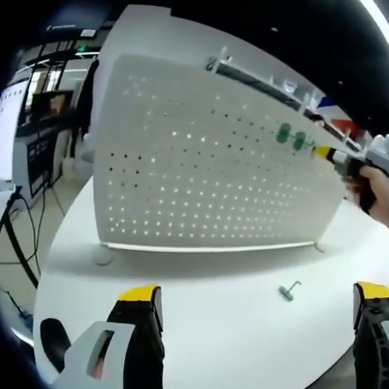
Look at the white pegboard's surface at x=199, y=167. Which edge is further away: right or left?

Right

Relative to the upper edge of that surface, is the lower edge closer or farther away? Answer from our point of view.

Farther away

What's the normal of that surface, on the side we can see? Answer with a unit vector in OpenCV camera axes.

x=0.17, y=0.46, z=-0.87

